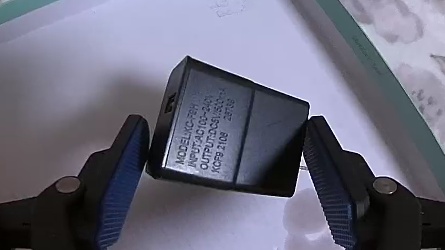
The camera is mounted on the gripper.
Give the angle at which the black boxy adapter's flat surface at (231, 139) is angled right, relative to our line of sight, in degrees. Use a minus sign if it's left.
22
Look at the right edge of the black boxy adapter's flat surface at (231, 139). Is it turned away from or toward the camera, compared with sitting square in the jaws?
Away
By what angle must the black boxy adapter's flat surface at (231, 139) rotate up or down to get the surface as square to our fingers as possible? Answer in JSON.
{"turn": "down", "degrees": 33}
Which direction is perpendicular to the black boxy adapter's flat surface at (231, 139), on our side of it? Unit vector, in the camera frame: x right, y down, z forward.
x=0.35, y=-0.04, z=-0.94
